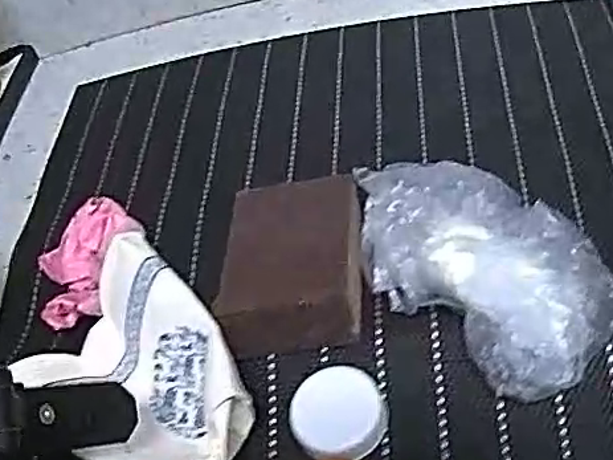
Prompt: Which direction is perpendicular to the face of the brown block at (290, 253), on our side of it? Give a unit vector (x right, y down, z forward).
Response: [-0.25, -0.74, -0.63]

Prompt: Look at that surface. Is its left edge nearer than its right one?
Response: No

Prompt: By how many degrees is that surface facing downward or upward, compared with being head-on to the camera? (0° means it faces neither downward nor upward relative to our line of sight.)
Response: 48 deg upward

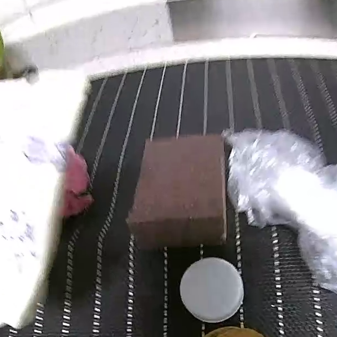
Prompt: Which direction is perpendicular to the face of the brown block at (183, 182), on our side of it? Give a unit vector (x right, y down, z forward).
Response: [-0.19, -0.74, -0.64]

